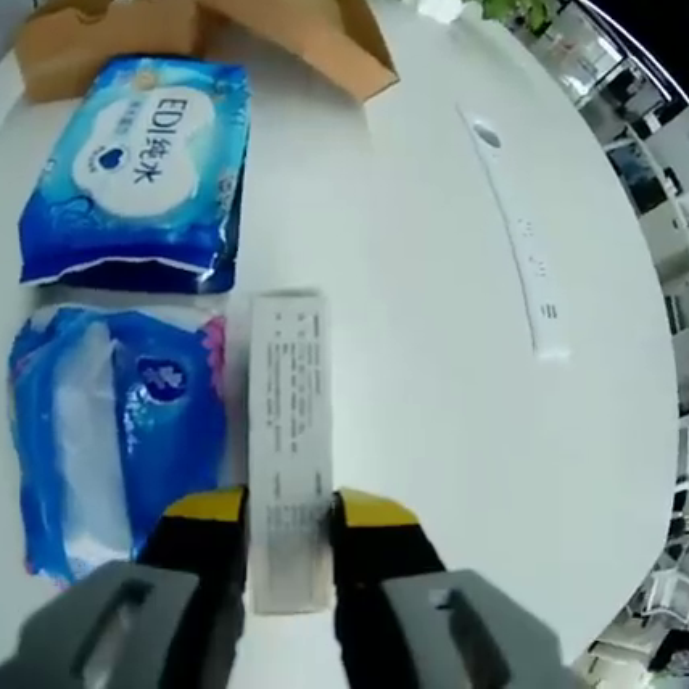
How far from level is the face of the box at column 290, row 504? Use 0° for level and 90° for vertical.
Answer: 14 deg
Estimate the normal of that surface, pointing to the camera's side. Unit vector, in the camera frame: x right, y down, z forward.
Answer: [0.17, -0.34, -0.93]
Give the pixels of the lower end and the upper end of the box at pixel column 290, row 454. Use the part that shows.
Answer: column 290, row 613 and column 290, row 292
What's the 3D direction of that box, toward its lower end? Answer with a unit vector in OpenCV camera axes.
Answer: [0.05, 0.95, -0.32]
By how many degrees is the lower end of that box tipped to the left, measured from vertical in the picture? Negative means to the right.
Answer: 0
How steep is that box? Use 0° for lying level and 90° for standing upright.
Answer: 6 deg
